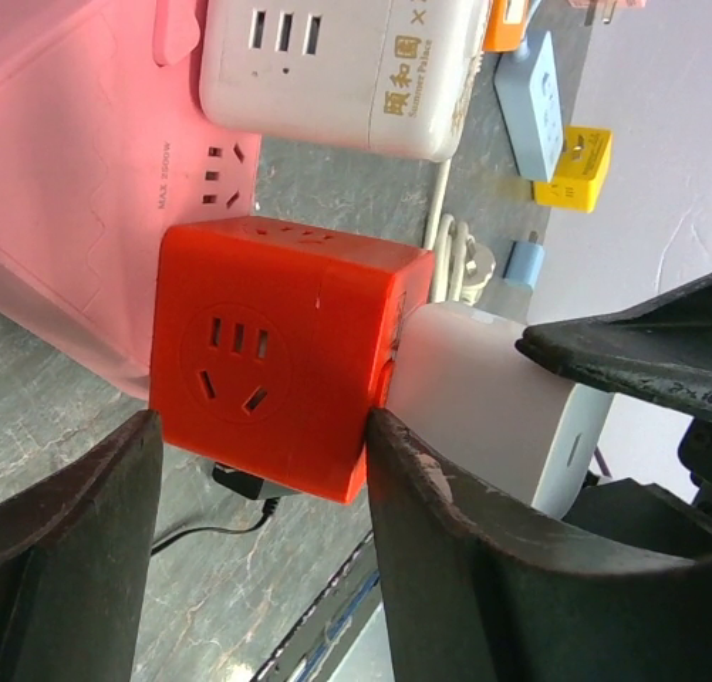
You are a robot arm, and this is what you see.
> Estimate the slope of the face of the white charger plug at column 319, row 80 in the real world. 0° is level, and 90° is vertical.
77 degrees.
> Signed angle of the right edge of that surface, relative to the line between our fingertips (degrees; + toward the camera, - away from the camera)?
23
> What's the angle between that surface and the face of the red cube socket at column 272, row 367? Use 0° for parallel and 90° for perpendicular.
16 degrees.
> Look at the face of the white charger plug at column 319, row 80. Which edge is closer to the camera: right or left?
Right.
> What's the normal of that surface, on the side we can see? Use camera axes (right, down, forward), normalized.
[-0.27, 0.45, -0.85]
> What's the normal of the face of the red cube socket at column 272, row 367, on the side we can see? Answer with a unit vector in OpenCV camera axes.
[-0.22, 0.19, -0.95]
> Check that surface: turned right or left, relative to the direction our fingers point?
Left.
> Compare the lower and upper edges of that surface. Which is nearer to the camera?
Upper.
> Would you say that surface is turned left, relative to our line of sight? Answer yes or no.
Yes.
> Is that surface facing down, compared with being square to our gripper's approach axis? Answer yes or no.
No.
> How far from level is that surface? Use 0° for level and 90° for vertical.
77 degrees.
